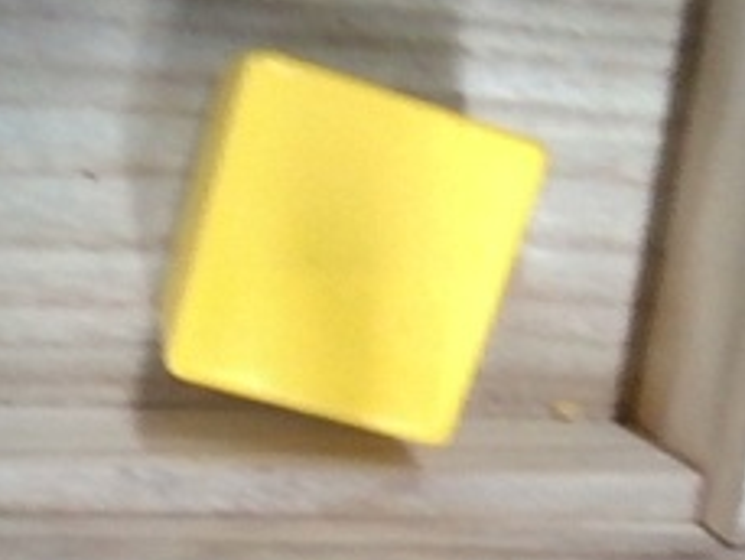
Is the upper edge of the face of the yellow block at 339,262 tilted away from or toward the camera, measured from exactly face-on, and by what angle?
Toward by 5 degrees
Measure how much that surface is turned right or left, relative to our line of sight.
Right by 9 degrees
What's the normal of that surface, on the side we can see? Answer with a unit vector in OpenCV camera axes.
[0.18, 0.10, -0.98]
